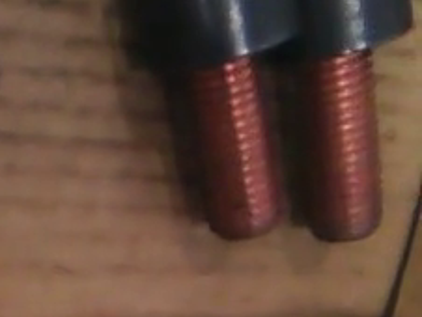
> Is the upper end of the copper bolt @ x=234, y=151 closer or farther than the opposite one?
Closer.
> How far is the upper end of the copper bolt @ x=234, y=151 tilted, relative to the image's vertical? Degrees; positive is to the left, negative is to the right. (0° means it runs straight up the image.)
7
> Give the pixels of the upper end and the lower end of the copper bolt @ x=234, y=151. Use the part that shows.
x=223, y=63 and x=245, y=238
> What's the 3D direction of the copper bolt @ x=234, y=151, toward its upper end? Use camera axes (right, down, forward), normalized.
x=-0.16, y=-0.93, z=-0.33
